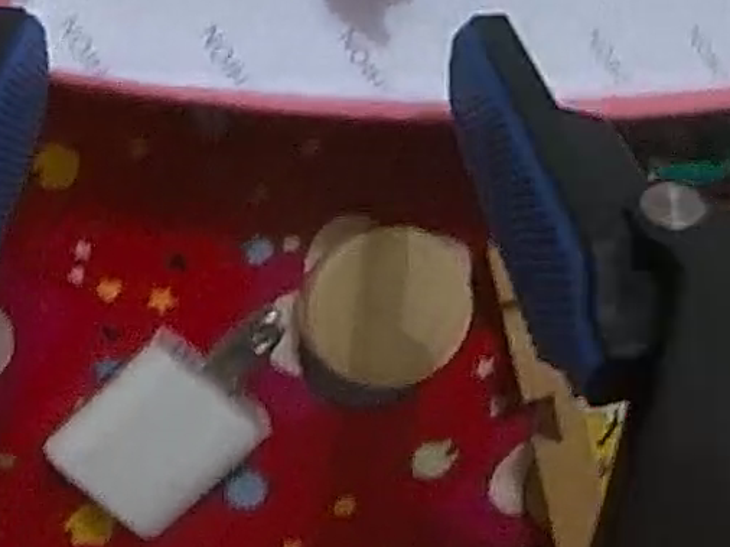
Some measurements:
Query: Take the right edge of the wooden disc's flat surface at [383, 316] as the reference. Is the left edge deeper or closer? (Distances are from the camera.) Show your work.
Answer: Normal (right, down, forward): (0.22, 0.06, -0.97)
Result: closer
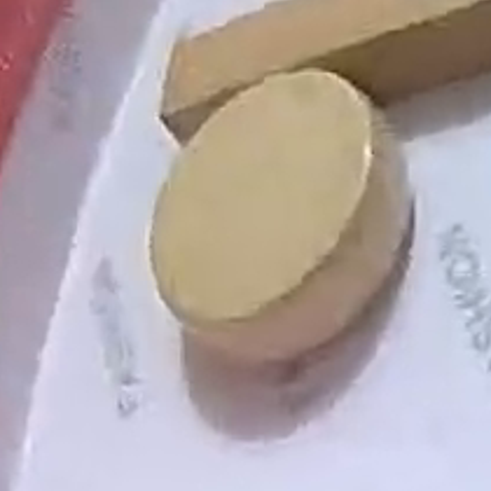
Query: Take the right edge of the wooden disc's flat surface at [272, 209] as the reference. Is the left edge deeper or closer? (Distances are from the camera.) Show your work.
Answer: Normal (right, down, forward): (-0.54, -0.45, -0.71)
Result: deeper
